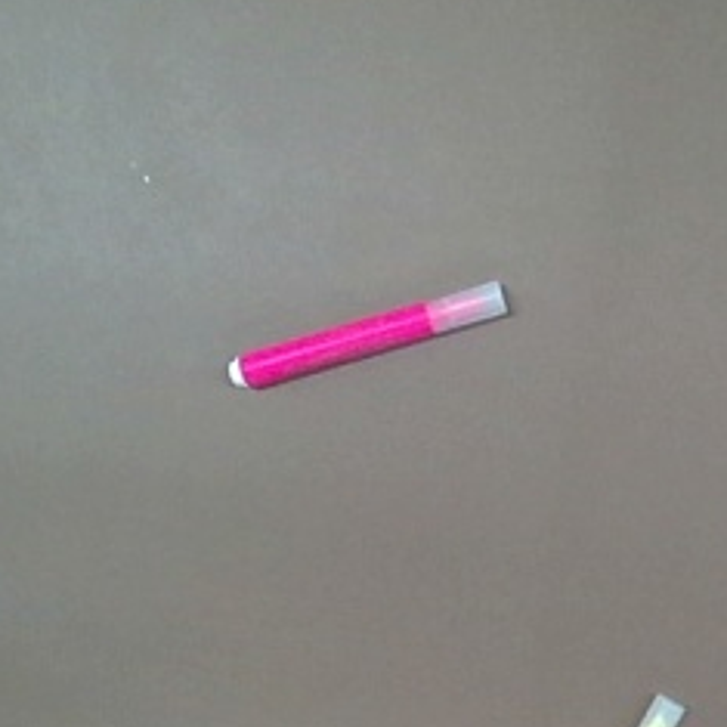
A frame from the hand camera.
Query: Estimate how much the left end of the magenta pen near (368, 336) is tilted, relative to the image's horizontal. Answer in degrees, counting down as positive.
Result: 16
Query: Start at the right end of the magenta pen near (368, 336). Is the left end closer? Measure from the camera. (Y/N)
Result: N
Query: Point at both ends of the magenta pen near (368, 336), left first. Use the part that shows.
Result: (230, 377) and (504, 296)
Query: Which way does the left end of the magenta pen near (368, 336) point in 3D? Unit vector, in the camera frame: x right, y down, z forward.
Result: (-0.94, 0.29, 0.15)
